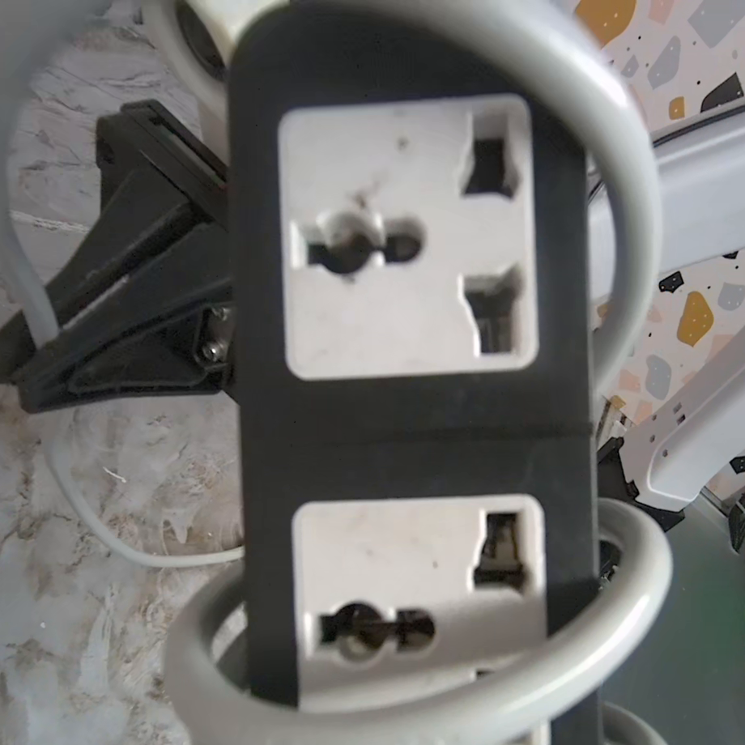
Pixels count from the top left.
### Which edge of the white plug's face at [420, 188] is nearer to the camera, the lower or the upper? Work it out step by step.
Normal (right, down, forward): (-0.10, -0.19, -0.98)
Result: Lower.

